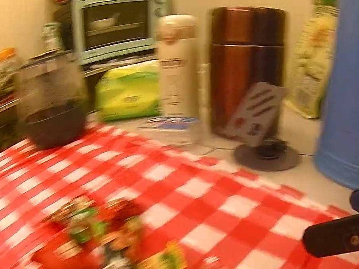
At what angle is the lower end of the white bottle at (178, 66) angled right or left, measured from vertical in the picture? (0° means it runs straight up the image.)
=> 3 degrees right.
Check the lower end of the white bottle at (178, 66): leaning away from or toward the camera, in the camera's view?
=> Away from the camera.
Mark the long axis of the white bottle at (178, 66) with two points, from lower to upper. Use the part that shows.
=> (181, 119) and (176, 14)
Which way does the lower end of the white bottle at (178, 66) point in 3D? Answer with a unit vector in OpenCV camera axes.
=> x=0.10, y=0.93, z=0.37
